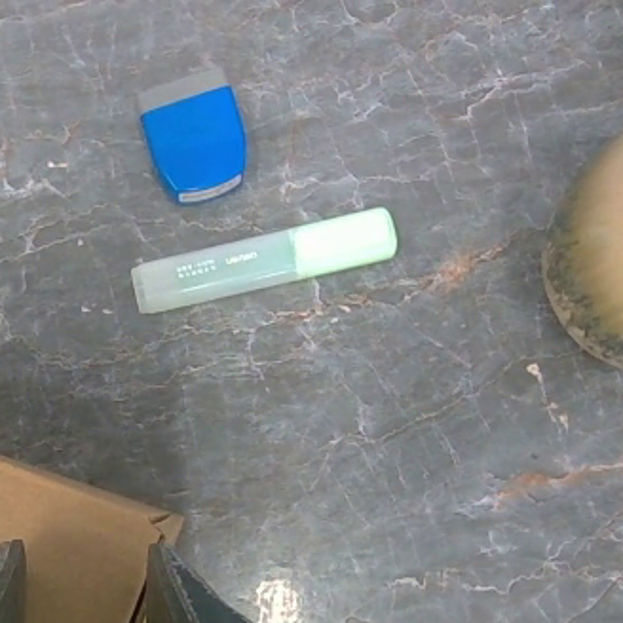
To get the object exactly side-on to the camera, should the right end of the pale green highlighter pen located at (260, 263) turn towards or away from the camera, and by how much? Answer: turn it 7° towards the camera
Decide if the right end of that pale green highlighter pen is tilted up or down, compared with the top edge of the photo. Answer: up
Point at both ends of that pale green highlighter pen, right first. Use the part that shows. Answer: (395, 231) and (136, 292)
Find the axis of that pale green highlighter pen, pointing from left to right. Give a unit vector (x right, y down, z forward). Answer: x=0.97, y=-0.20, z=0.16
